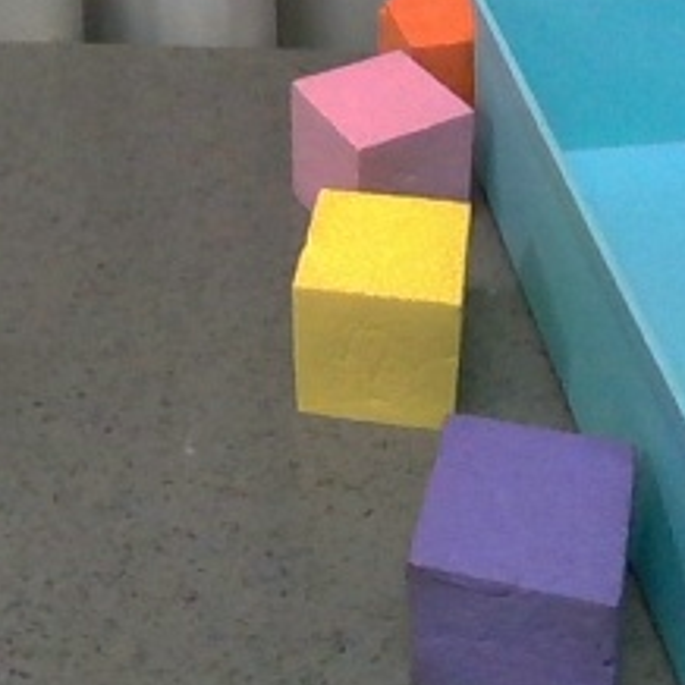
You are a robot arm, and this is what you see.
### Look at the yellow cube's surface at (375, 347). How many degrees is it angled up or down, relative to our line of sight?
Down by 44 degrees.

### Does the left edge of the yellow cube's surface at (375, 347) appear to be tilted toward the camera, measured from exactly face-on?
No.

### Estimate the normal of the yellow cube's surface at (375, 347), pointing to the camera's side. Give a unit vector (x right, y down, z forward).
x=-0.18, y=0.68, z=-0.71

